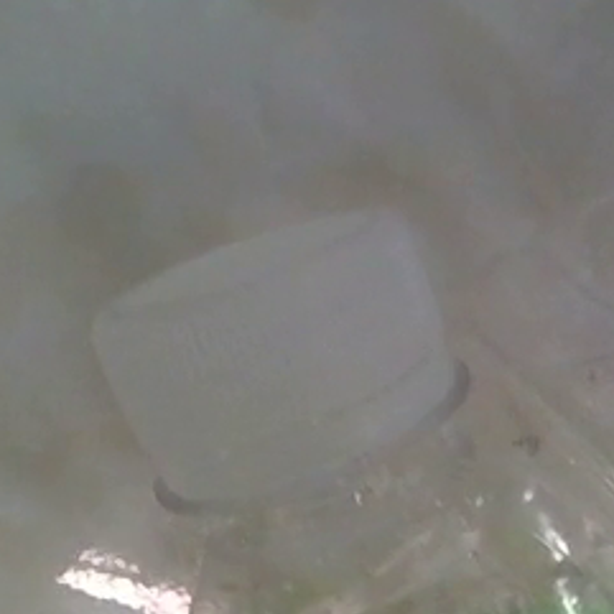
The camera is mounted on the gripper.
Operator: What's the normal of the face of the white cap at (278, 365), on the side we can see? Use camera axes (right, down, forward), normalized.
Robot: x=0.08, y=0.16, z=-0.98
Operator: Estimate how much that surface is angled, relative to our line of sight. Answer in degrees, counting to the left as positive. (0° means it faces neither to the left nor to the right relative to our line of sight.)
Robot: -3
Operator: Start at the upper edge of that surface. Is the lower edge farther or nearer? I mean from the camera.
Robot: farther
